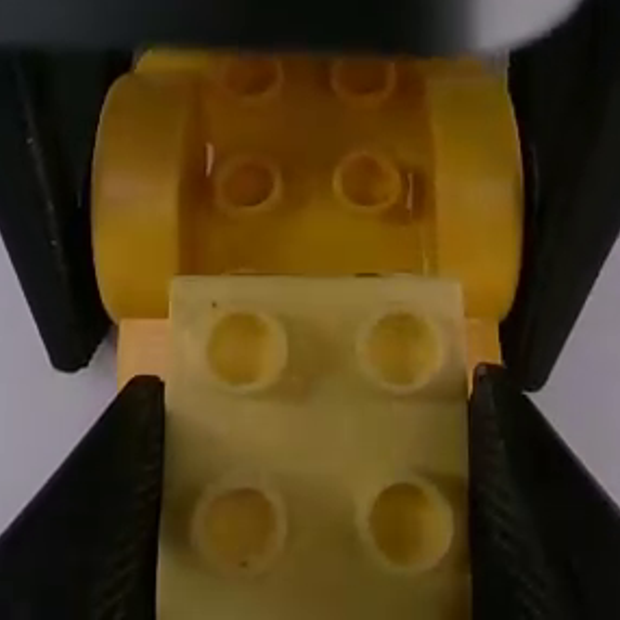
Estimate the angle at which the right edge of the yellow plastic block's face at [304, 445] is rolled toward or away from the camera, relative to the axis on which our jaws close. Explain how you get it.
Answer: Normal (right, down, forward): [0.03, -0.14, -0.99]
Line between the fingertips: [1.00, -0.01, -0.01]
Result: 3° away from the camera
